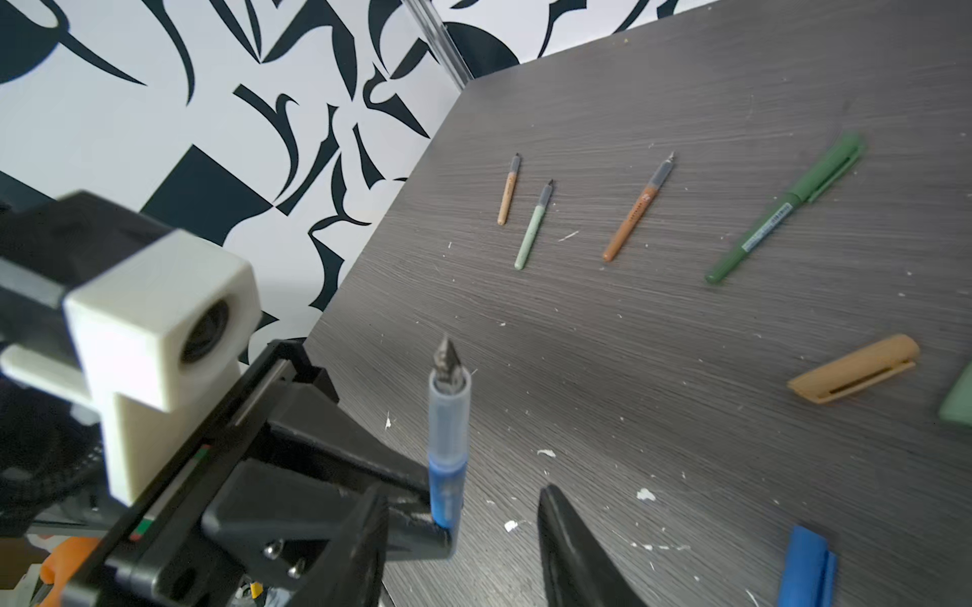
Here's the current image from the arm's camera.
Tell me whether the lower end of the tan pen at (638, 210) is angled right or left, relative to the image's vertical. left
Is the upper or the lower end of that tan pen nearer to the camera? lower
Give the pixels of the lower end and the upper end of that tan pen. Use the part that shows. (605, 260) and (675, 153)
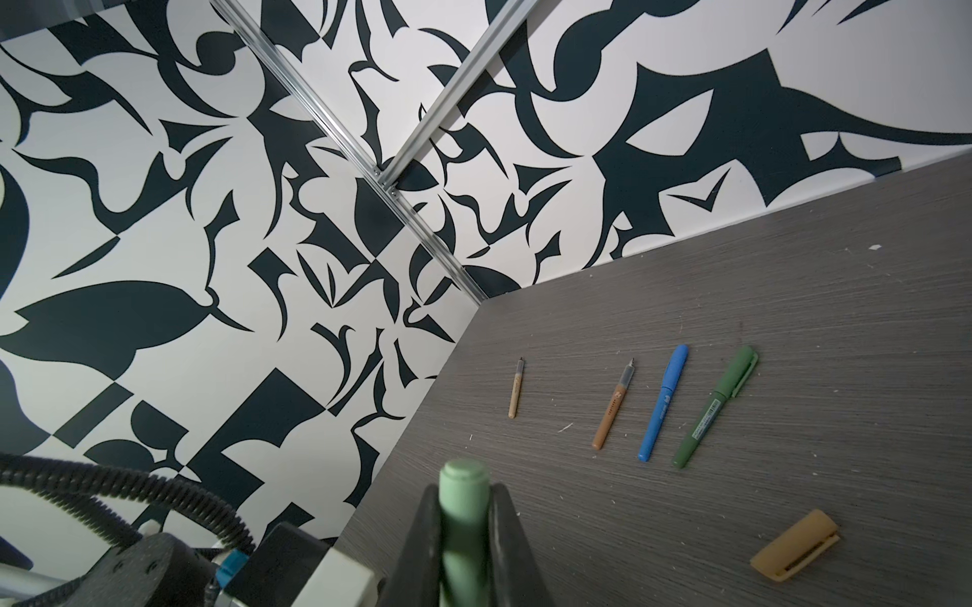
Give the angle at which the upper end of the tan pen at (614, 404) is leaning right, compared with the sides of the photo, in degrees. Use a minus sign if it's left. 24
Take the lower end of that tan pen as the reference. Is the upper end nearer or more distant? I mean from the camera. more distant
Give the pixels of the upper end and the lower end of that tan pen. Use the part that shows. (634, 360) and (595, 448)
